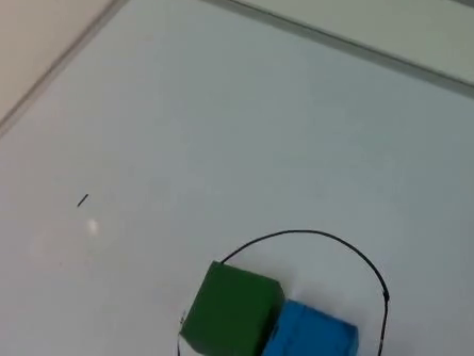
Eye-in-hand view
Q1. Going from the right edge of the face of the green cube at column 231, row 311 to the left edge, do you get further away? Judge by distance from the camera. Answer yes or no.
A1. Yes

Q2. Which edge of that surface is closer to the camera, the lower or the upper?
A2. The lower edge

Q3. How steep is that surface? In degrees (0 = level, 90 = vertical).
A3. 2°

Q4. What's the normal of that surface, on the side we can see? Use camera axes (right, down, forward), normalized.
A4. [-0.17, -0.45, -0.88]

